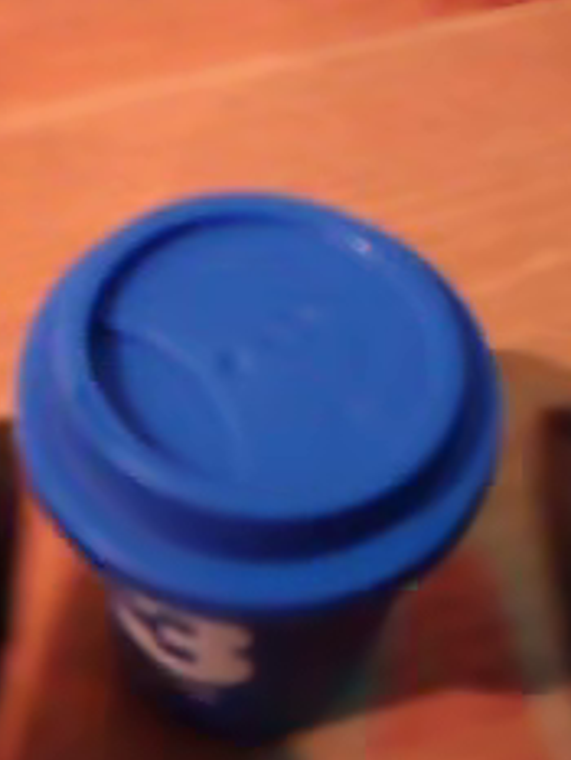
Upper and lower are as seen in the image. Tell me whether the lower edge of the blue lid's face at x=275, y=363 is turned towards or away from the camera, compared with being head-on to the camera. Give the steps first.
Normal (right, down, forward): x=0.05, y=-0.56, z=-0.83
Result: Towards the camera.
